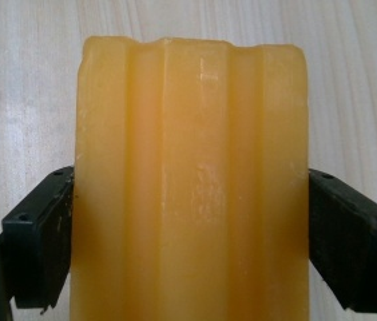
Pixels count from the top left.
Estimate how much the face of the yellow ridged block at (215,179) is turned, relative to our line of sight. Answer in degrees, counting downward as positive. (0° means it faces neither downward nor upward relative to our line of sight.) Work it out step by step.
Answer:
Normal (right, down, forward): x=0.20, y=-0.07, z=-0.98
Result: 0
